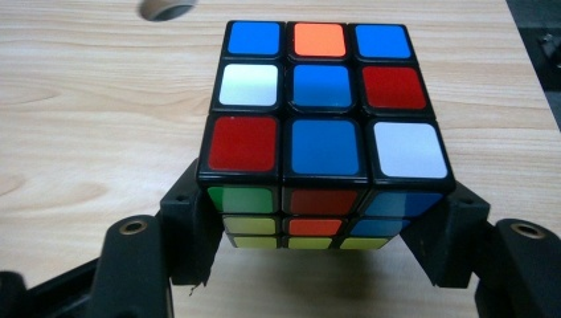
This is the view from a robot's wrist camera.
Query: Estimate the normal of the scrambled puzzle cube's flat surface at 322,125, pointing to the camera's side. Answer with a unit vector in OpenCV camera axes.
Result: (-0.01, -0.44, -0.90)
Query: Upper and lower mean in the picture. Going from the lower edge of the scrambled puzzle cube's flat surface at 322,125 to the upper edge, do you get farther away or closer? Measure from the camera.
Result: Farther away
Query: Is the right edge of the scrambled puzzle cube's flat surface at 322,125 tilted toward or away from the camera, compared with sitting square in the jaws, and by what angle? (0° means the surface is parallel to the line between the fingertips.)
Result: 1° toward the camera
